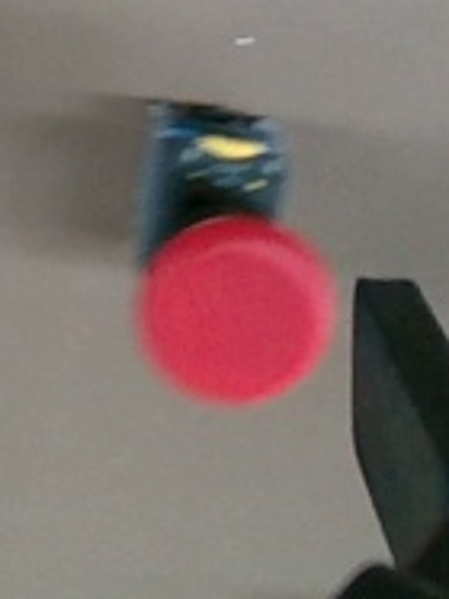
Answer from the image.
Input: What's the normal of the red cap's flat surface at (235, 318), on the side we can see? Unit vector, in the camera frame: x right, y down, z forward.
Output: x=0.10, y=0.42, z=-0.90
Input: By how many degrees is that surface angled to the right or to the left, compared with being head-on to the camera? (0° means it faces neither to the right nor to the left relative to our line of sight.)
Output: 7 degrees right
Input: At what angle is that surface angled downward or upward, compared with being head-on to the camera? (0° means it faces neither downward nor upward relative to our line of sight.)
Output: 26 degrees down
